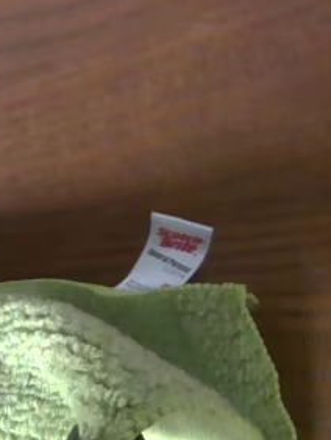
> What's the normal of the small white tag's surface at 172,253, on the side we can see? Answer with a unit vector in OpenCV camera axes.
x=-0.34, y=-0.14, z=-0.93
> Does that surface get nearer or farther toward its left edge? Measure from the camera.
Farther
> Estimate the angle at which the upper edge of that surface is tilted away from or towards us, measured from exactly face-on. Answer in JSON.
{"direction": "away", "degrees": 5}
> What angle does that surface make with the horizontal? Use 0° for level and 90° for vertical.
2°
